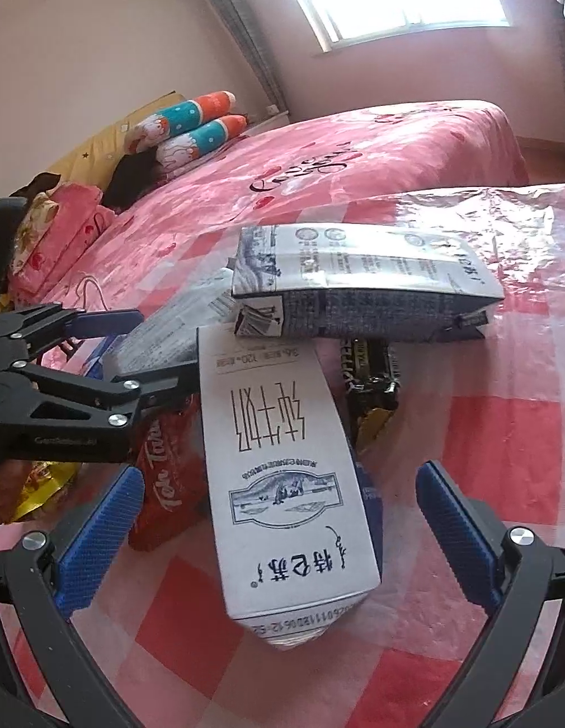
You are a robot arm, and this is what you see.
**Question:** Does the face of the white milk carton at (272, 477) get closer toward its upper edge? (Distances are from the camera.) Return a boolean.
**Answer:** False

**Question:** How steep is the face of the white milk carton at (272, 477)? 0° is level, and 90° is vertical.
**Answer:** 21 degrees

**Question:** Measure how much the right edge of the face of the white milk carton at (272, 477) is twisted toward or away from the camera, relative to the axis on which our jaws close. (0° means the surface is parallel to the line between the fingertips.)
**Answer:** 3 degrees toward

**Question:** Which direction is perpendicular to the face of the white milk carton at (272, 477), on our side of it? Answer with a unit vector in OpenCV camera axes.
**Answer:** (-0.06, -0.64, -0.77)

